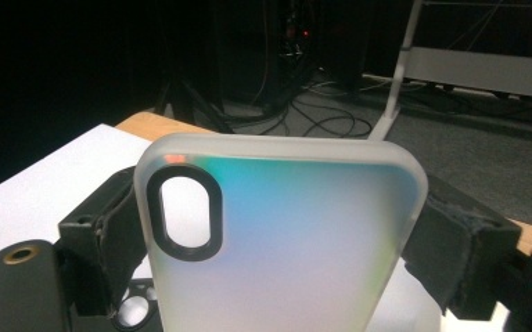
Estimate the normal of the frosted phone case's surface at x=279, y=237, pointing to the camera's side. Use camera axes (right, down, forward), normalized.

[0.06, 0.46, -0.89]

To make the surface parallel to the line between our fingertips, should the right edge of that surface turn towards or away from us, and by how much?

turn it away from us by 2 degrees

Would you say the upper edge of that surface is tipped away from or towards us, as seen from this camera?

towards us

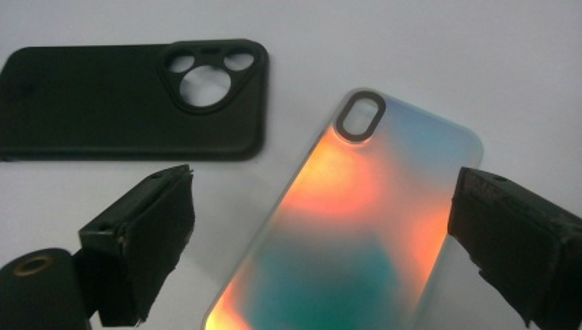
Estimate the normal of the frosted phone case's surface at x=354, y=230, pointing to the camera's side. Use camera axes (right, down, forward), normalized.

[-0.05, -0.38, -0.92]

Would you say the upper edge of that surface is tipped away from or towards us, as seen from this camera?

away from us

